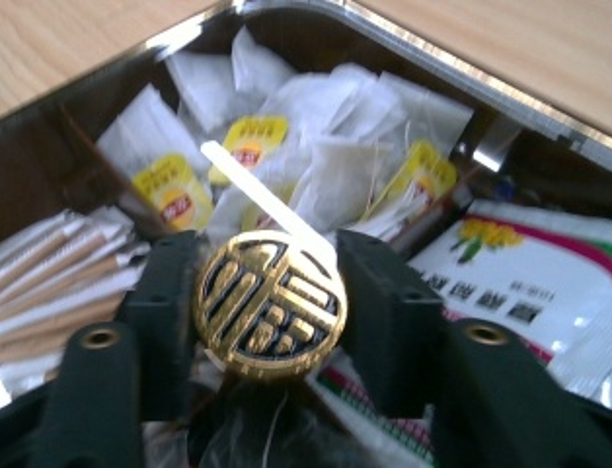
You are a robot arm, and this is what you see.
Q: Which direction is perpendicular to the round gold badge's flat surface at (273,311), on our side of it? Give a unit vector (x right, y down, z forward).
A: (0.07, -0.49, -0.87)
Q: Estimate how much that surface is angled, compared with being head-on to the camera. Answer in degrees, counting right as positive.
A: 0
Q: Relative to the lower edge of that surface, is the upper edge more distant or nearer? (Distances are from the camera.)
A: More distant
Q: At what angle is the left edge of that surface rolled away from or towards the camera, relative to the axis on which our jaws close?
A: Away from the camera by 6°
